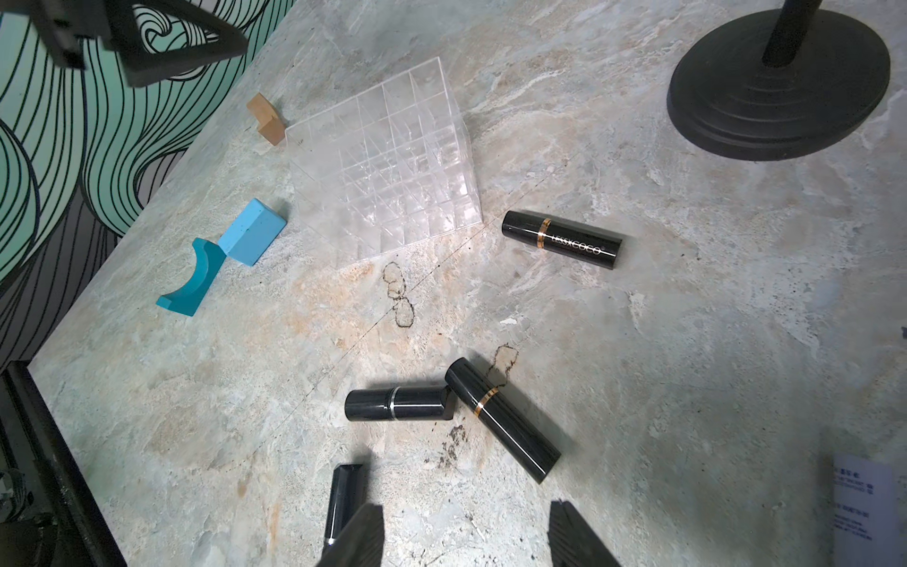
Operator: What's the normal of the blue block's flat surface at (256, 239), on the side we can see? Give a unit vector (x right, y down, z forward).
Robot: (0.31, 0.44, -0.84)
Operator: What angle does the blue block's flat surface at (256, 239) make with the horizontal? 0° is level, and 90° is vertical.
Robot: 58 deg
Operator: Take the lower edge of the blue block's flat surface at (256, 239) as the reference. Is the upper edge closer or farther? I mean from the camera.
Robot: Closer
